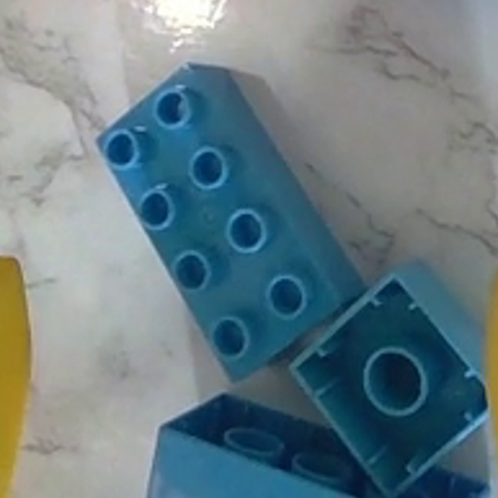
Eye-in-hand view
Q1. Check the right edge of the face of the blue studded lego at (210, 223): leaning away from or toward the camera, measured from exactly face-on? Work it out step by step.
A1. Normal (right, down, forward): x=-0.43, y=0.07, z=-0.90
Result: Toward the camera.

